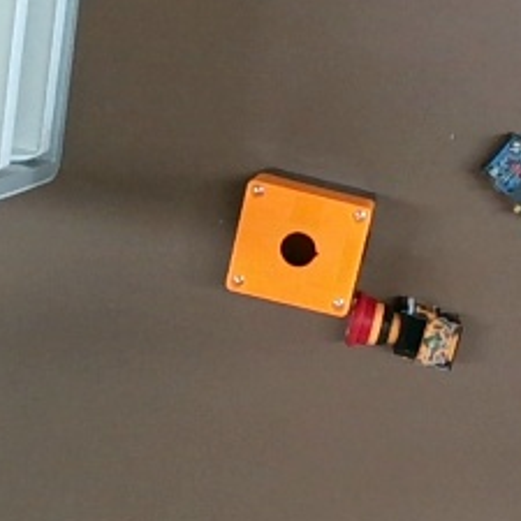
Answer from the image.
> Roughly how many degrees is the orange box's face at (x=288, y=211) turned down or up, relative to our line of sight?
9° down
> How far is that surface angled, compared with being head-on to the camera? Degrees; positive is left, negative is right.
8
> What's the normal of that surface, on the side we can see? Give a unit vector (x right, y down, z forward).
[-0.17, 0.21, -0.96]
